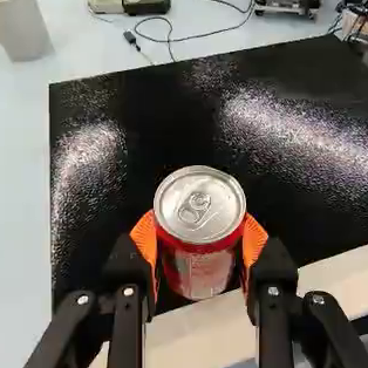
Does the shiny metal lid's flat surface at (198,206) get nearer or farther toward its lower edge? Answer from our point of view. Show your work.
Normal (right, down, forward): (-0.05, -0.56, -0.83)
Result: Nearer.
